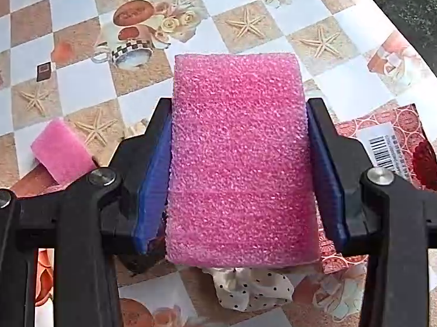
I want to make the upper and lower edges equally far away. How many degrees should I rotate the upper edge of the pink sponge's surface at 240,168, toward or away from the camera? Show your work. Normal (right, down, forward): x=-0.03, y=-0.17, z=-0.99
Result: turn it toward the camera by 9°
